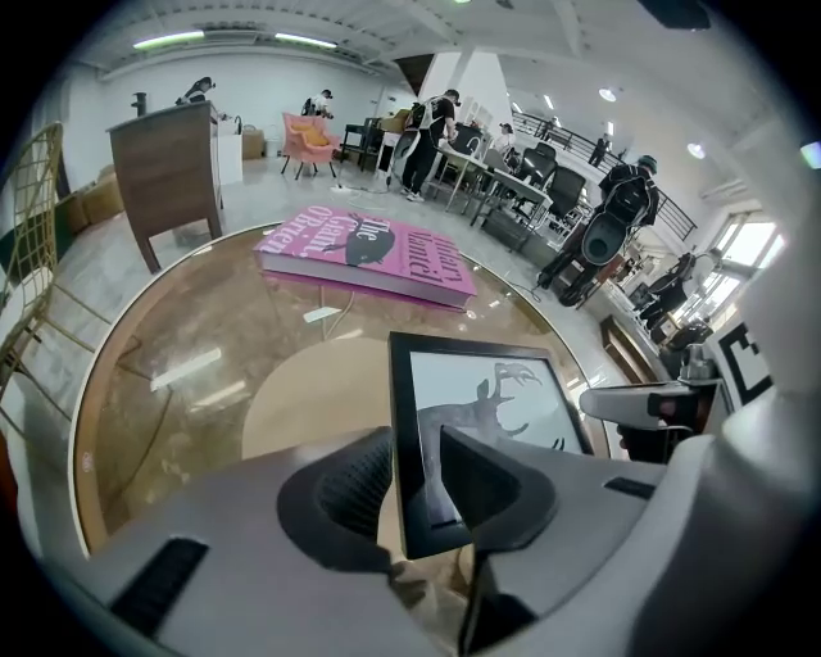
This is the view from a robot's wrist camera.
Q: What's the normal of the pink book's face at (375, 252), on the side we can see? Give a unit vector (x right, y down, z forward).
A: [0.31, -0.61, -0.74]
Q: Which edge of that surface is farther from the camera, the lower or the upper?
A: the upper edge
